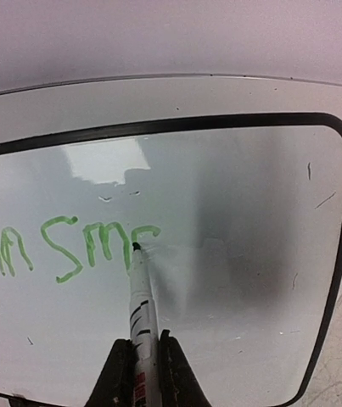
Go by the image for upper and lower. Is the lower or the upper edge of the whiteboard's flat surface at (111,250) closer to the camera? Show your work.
Normal (right, down, forward): x=-0.04, y=0.31, z=-0.95
Result: upper
